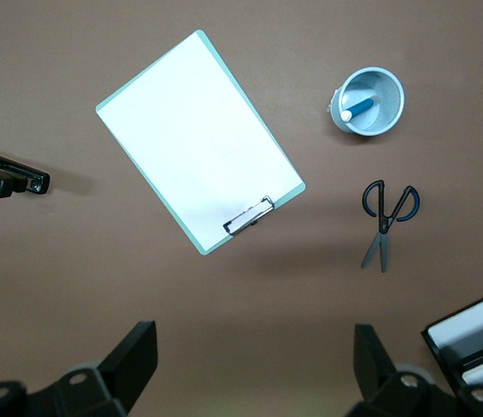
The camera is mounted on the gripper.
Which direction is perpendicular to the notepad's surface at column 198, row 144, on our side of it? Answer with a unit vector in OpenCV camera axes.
x=-0.13, y=0.17, z=-0.98
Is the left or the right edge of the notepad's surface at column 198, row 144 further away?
the left edge
